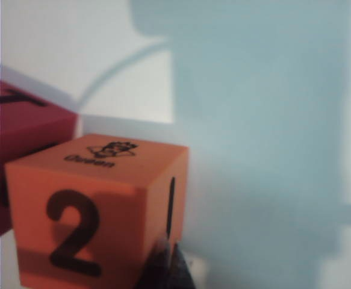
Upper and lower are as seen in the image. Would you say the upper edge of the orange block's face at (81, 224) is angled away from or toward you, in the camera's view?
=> Toward.
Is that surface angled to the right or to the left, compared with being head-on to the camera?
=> Left.
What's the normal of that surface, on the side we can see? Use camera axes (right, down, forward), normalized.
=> (-0.26, 0.22, -0.94)
